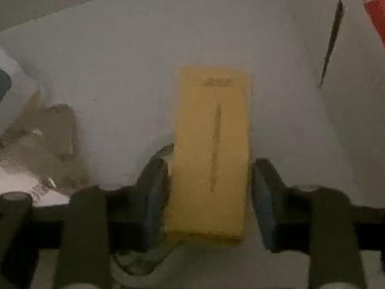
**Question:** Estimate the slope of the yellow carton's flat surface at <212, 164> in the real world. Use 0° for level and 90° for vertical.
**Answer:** 3 degrees.

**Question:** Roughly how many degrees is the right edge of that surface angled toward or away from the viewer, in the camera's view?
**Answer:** Toward the viewer by 2 degrees.

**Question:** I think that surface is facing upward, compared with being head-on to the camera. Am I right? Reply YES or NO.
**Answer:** YES

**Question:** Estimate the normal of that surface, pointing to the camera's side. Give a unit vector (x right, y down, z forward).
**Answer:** [-0.08, -0.33, -0.94]

